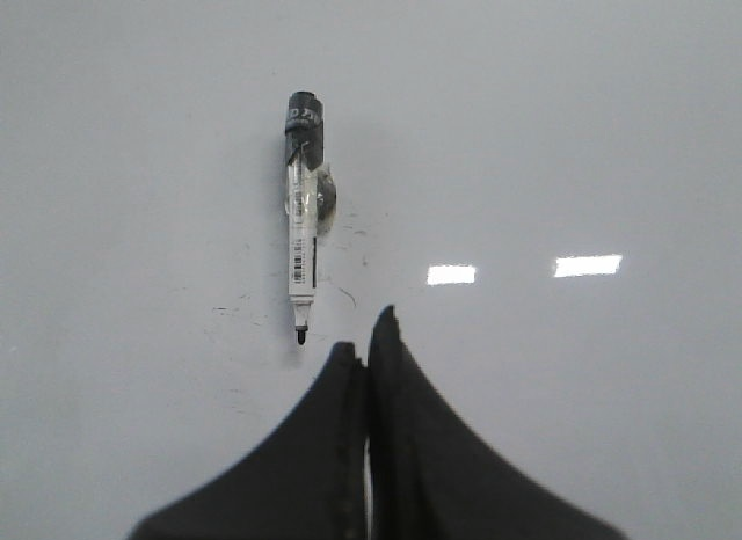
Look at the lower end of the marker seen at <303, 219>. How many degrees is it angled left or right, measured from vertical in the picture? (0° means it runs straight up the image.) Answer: left by 1 degree
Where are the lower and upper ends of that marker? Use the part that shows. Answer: <301, 343> and <304, 92>
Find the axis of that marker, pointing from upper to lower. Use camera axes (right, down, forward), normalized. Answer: [-0.01, 1.00, 0.00]
